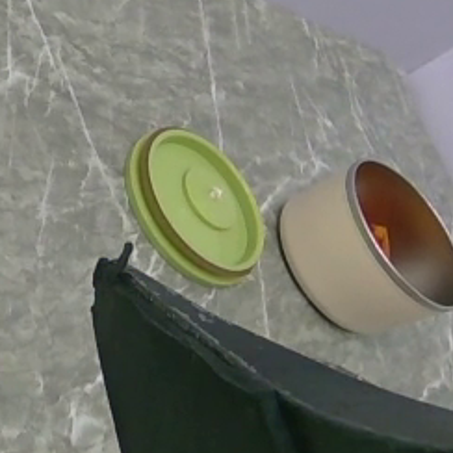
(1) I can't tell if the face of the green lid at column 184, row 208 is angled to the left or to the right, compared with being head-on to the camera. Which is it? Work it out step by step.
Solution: Normal (right, down, forward): (0.73, -0.38, -0.57)
Result: Right
